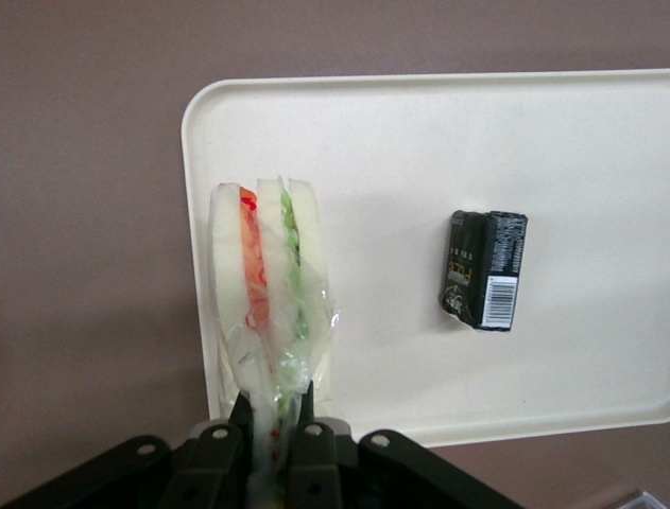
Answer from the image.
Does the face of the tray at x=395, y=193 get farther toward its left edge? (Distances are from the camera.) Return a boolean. False
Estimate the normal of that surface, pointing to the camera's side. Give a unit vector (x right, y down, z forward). (0.09, 0.13, -0.99)
